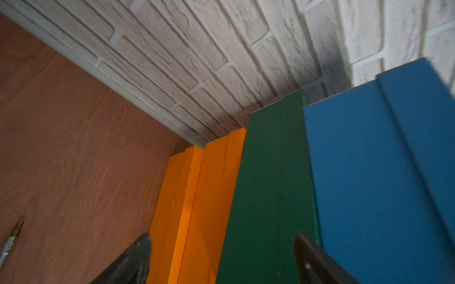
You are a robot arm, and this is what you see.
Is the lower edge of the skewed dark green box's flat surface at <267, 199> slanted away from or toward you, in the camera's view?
toward me

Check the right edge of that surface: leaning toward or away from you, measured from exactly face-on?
toward me

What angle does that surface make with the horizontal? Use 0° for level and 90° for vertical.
90°

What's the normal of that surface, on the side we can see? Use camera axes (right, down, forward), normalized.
(-0.62, -0.55, -0.55)

